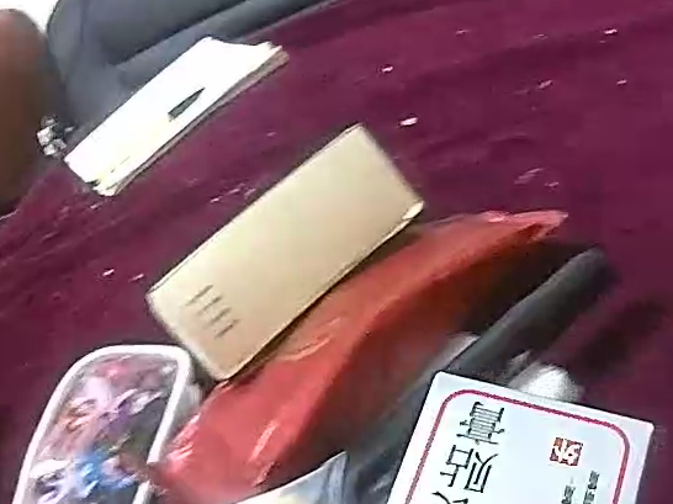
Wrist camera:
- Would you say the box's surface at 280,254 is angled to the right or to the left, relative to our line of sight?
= To the right
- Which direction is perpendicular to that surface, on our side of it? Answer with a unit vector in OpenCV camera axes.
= [0.24, -0.12, -0.96]
